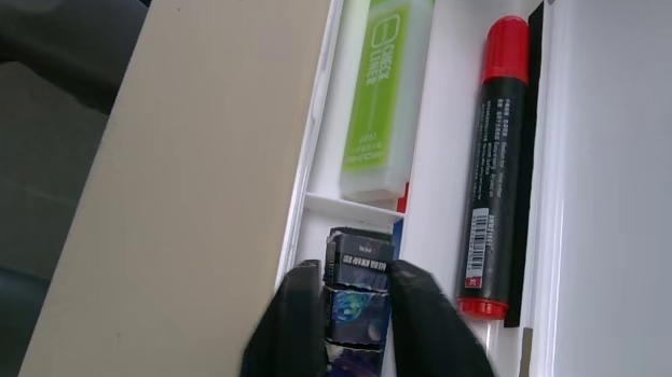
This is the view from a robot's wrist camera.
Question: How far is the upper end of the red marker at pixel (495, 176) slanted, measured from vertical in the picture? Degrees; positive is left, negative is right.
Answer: -5

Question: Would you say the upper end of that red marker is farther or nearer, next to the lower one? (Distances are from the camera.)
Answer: farther

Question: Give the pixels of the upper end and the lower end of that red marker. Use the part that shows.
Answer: (508, 16) and (482, 318)

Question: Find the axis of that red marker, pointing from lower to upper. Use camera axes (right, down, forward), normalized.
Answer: x=0.16, y=-0.92, z=0.35

